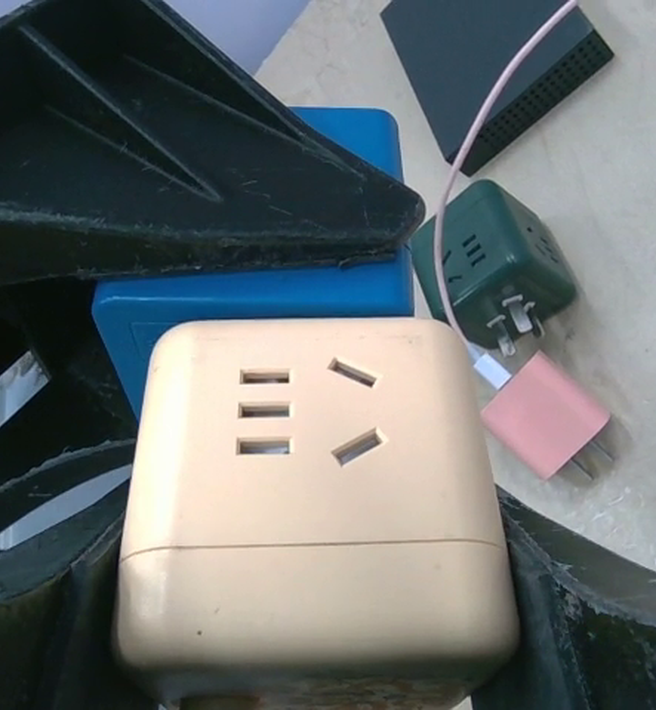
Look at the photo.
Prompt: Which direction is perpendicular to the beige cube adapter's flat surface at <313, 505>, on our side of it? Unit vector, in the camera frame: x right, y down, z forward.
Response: [0.03, -0.56, -0.83]

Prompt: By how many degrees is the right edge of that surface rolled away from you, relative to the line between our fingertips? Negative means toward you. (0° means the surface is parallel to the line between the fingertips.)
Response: 2

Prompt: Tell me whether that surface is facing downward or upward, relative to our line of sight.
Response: Up.

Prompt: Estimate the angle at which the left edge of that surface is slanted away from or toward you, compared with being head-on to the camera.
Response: Toward by 1°.

